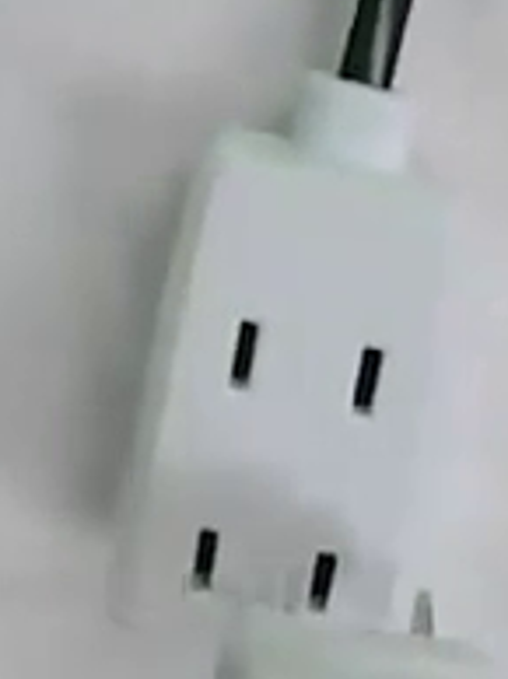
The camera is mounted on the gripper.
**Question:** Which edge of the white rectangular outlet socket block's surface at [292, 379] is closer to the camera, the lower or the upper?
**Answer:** upper

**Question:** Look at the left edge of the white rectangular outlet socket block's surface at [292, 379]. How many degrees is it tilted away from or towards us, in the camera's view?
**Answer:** away by 5 degrees

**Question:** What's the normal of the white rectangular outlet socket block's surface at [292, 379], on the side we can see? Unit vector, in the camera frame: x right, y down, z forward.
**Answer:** x=-0.10, y=0.27, z=-0.96

